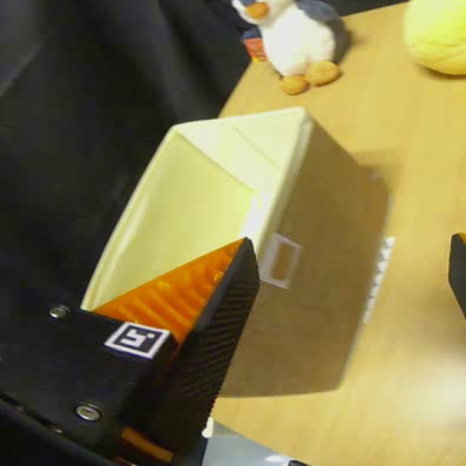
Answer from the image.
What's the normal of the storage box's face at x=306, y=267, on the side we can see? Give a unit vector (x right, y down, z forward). x=0.69, y=0.14, z=-0.71
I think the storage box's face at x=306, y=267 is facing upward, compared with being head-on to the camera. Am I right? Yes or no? No
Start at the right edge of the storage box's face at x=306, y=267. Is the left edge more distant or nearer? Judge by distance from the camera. Nearer
